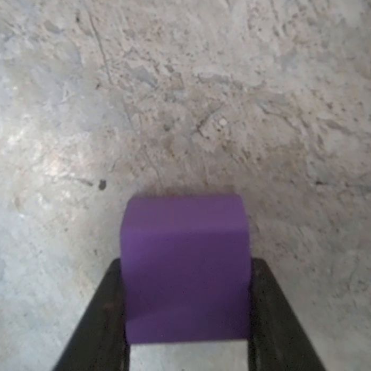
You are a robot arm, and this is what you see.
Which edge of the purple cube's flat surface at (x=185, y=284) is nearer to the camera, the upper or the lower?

The upper edge.

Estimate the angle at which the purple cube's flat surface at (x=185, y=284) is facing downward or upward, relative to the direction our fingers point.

21 degrees upward.

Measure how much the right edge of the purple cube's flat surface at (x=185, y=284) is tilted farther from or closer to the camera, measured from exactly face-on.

0 degrees.

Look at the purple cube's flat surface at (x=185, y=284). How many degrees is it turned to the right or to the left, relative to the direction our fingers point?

0 degrees.

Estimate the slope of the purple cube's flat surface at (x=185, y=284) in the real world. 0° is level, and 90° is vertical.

4 degrees.

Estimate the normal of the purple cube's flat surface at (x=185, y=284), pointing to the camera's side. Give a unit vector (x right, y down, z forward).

(0.00, 0.37, -0.93)

